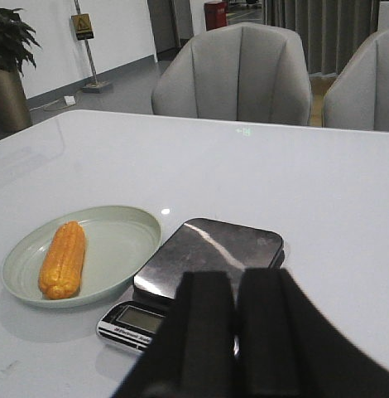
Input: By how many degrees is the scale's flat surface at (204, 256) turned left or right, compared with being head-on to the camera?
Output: left by 10 deg
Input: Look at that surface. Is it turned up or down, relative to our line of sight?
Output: up
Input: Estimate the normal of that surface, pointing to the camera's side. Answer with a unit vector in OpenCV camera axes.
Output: (-0.12, -0.85, -0.50)
